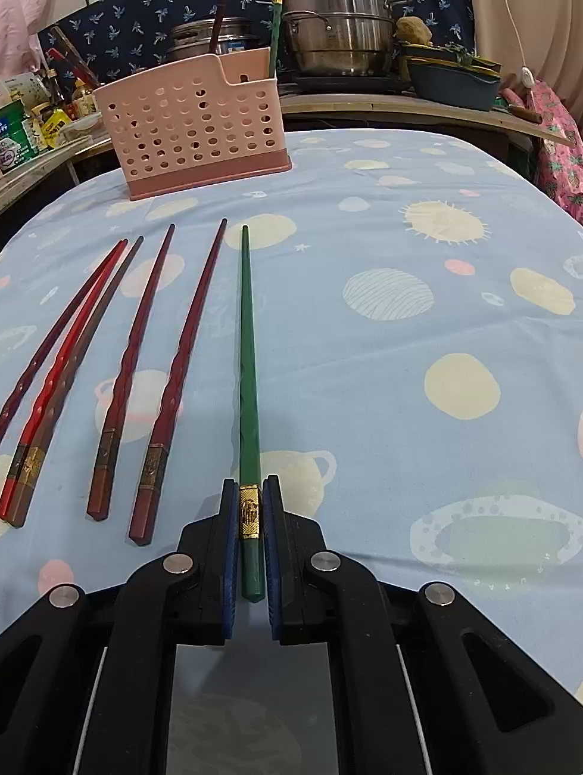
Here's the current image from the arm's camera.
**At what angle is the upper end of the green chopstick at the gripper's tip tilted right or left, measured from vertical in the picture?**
left by 1°

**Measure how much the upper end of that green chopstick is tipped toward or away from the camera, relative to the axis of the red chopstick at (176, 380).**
away by 3°

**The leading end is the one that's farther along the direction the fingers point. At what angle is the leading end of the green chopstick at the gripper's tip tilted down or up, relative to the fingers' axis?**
up by 35°

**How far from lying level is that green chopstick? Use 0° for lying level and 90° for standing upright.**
3°

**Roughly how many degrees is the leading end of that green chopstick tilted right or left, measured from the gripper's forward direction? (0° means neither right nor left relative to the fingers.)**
left by 2°

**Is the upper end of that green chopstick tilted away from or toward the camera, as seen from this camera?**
away

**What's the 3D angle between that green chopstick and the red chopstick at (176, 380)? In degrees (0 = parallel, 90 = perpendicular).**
7°

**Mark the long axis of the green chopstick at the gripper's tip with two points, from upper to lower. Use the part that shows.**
(244, 225) and (252, 601)

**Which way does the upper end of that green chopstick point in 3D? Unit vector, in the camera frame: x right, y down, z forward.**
[-0.09, -0.74, 0.67]

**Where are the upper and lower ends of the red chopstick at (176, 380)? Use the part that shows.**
(225, 219) and (138, 544)

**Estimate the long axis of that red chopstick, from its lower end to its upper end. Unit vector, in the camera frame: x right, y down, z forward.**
[0.01, -0.77, 0.64]

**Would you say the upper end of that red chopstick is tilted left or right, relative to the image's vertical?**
right

